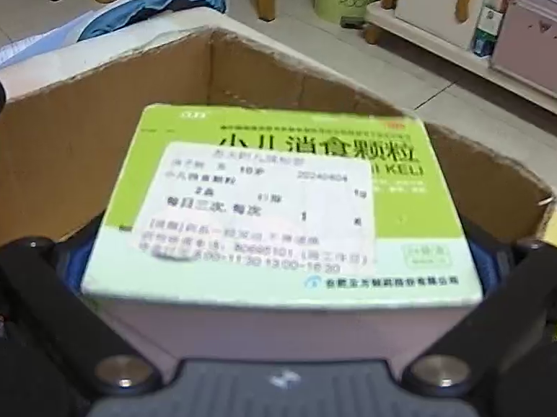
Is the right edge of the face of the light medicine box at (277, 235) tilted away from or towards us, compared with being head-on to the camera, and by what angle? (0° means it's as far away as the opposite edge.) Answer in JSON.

{"direction": "towards", "degrees": 2}

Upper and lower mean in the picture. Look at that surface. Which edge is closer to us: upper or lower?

The lower edge

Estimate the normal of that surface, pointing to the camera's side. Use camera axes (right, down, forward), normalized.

x=-0.02, y=-0.72, z=-0.69

